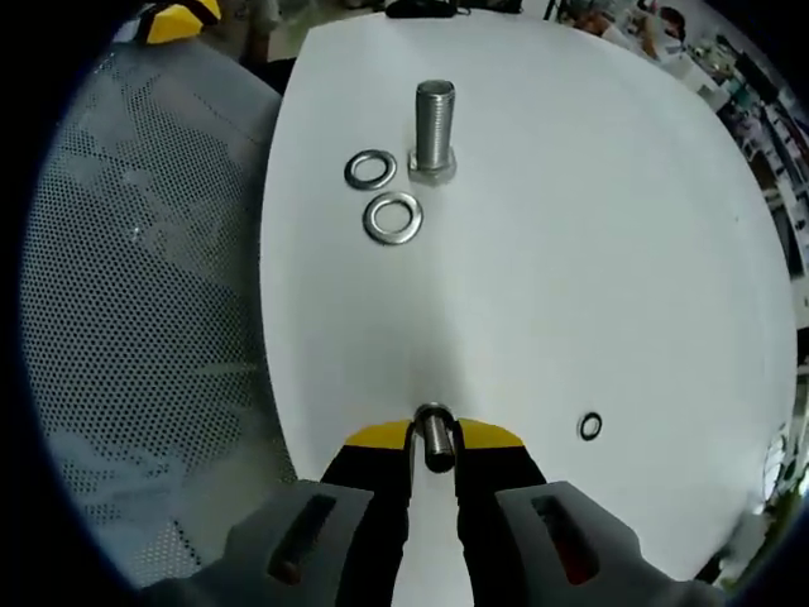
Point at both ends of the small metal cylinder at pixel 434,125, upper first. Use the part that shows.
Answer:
436,79 and 432,171
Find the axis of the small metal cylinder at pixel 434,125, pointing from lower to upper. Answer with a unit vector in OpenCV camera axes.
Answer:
(-0.07, -0.22, -0.97)
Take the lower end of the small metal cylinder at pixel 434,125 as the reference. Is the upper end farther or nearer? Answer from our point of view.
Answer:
Nearer
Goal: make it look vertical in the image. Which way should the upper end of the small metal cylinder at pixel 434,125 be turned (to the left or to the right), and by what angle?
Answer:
Turn it left by 2°
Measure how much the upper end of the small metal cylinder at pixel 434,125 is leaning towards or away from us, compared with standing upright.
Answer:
Away by 2°
